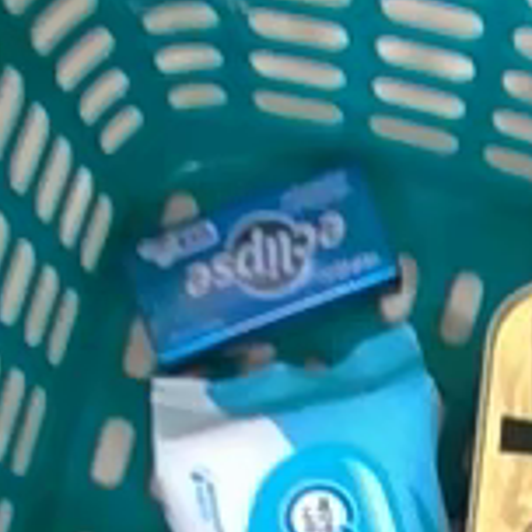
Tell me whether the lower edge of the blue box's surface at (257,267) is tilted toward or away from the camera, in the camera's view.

toward the camera

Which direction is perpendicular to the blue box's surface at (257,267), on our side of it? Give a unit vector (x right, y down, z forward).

[-0.10, -0.33, -0.94]

